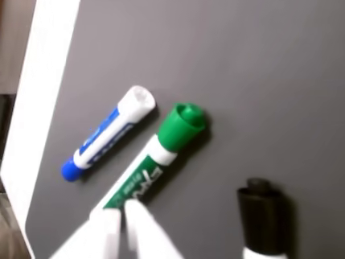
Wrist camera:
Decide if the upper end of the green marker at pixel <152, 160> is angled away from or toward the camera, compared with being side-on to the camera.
Toward the camera
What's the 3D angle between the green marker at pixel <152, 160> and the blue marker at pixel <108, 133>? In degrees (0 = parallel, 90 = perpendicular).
9 degrees
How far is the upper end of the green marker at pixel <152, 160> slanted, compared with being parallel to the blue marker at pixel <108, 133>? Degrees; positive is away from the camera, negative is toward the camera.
4
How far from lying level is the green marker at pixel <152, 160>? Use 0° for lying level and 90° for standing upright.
1 degree
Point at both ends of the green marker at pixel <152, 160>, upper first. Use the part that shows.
<198, 107> and <103, 217>
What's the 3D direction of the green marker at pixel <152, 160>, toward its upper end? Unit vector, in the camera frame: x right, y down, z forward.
(0.56, -0.65, -0.51)
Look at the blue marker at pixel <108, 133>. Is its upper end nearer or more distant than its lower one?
Nearer
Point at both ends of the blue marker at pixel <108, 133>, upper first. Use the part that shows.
<149, 91> and <65, 178>
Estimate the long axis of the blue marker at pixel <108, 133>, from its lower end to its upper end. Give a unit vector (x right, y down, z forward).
(0.63, -0.52, -0.58)
